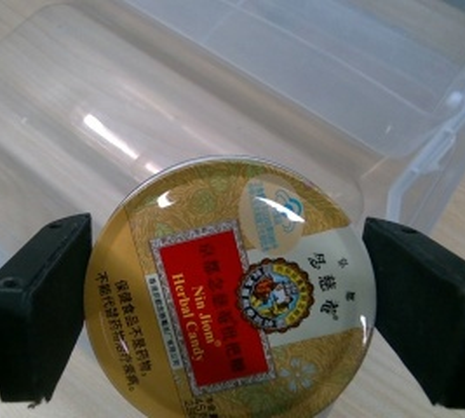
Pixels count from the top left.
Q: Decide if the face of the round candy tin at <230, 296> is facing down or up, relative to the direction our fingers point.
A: Up.
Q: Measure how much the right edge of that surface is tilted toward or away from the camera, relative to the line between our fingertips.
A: 2° toward.
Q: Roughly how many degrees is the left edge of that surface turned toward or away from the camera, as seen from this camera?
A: 5° toward.
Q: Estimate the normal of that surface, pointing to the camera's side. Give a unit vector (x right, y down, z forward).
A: (0.10, -0.03, -0.99)
